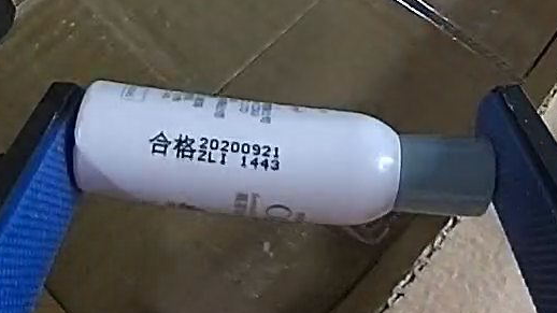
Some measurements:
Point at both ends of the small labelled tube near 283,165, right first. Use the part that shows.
494,179 and 73,134
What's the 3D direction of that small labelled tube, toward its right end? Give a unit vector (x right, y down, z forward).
[0.99, 0.11, 0.08]
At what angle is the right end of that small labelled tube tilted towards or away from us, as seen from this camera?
6° away from us
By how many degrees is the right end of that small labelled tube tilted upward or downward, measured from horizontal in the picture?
6° downward
